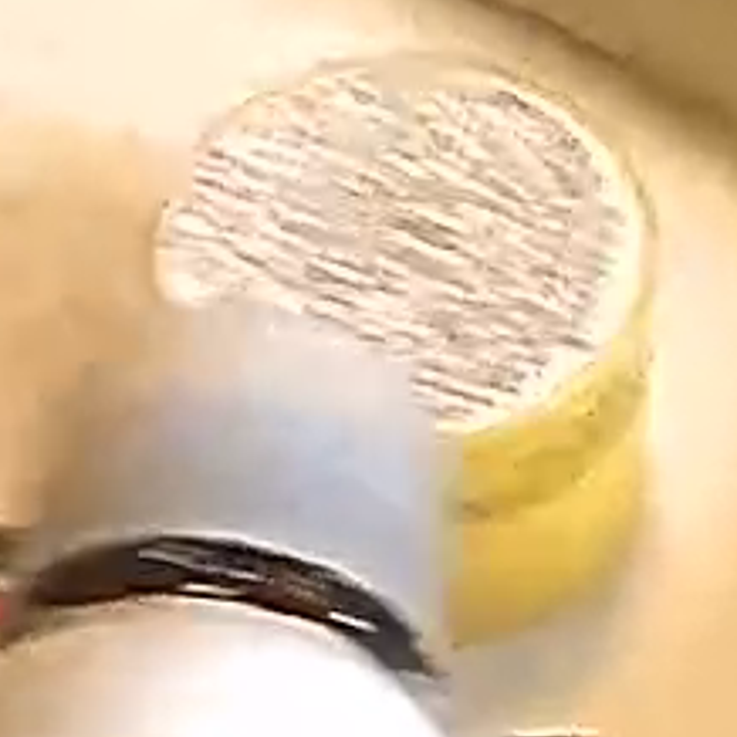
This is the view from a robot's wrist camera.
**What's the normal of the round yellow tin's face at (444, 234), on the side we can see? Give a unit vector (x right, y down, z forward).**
(-0.11, -0.56, -0.82)

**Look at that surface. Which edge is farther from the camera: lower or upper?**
upper

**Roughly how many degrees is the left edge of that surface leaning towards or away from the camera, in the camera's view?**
6° away

